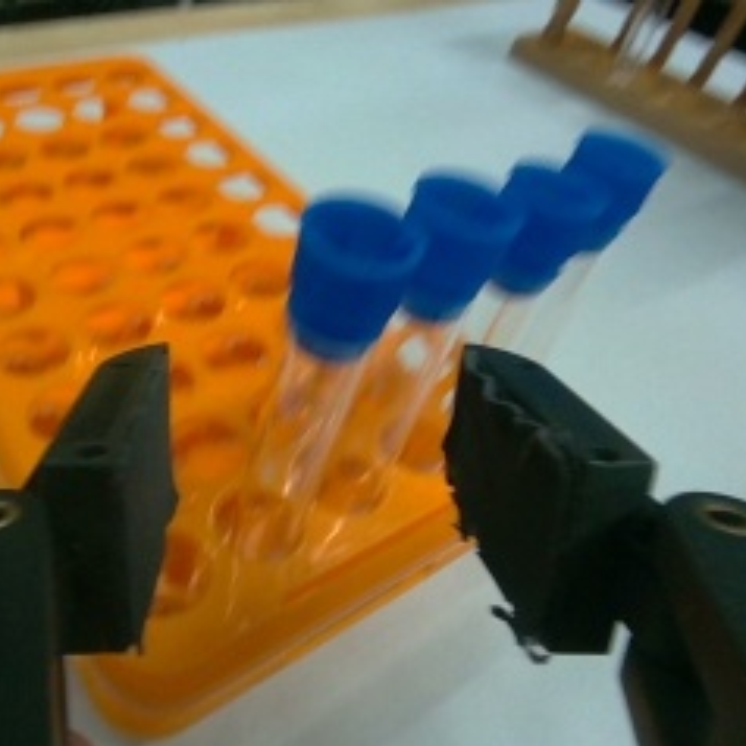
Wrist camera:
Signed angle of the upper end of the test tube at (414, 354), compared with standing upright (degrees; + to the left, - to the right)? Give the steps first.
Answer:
Ends: upper (482, 182); lower (349, 516)
Axis, lower to upper (right, down, forward): x=0.20, y=-0.60, z=-0.77
Up: x=0.23, y=-0.68, z=-0.69
Result: 0
